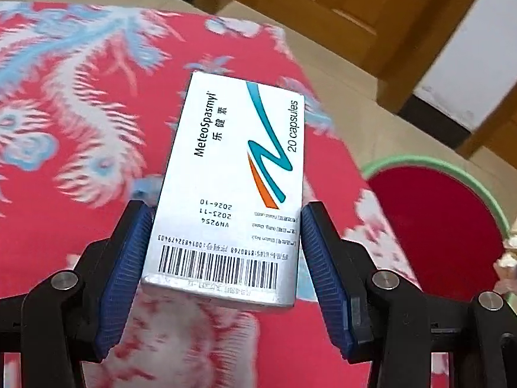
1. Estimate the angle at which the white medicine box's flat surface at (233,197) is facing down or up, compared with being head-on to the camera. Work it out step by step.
Normal (right, down, forward): x=0.21, y=-0.39, z=-0.90
Result: 22 degrees up.
